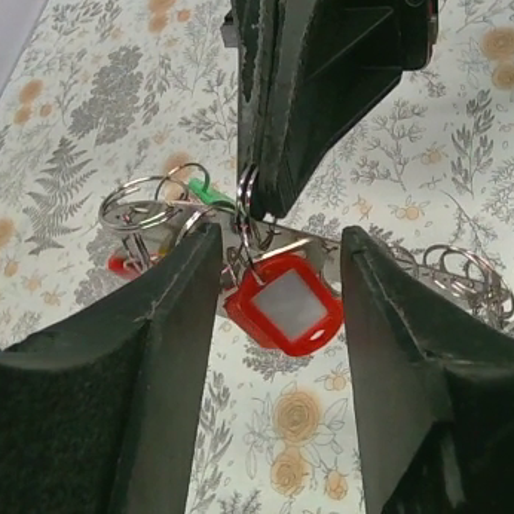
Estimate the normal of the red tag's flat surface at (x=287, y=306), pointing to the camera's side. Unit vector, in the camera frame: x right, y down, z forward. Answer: [0.25, 0.46, -0.85]
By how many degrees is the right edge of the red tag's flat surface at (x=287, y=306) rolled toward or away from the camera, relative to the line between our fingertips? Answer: away from the camera by 17 degrees
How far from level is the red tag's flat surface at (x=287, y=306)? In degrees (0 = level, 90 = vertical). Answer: 62 degrees
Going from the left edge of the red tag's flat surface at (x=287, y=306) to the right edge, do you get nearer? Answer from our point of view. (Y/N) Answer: N
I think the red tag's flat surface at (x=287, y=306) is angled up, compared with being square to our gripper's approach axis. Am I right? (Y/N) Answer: Y
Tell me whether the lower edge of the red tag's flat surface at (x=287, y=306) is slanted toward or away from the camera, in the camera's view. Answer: away from the camera
